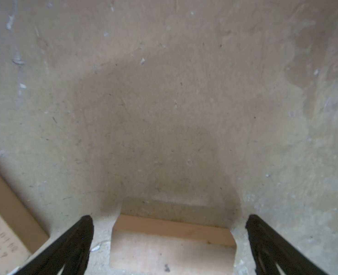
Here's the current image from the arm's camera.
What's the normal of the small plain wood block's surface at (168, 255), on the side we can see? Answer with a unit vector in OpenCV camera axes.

(-0.04, 0.07, -1.00)

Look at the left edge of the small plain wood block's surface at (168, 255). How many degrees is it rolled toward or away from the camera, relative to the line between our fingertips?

Away from the camera by 3 degrees

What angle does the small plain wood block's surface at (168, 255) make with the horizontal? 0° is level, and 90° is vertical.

2 degrees

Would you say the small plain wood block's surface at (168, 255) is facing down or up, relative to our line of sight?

Down

